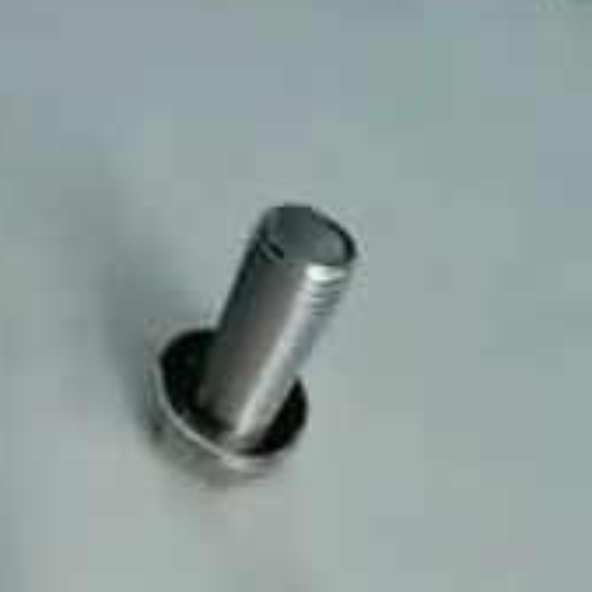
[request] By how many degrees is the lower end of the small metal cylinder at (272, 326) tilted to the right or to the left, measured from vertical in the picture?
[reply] 24° left
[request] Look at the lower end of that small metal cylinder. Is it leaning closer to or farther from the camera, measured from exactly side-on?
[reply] Farther
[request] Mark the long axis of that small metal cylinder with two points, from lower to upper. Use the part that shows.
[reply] (220, 438) and (320, 213)
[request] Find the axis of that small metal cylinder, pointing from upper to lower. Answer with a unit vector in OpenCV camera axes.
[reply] (-0.35, 0.72, 0.61)
